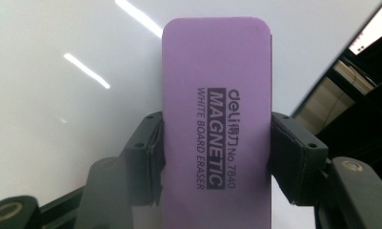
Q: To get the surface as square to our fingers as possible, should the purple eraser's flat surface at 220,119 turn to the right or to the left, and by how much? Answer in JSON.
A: {"turn": "right", "degrees": 1}
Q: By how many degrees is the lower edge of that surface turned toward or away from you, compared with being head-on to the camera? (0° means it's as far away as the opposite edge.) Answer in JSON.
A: {"direction": "away", "degrees": 6}
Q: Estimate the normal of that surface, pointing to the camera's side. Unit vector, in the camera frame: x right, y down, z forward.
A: [-0.04, 0.08, -1.00]
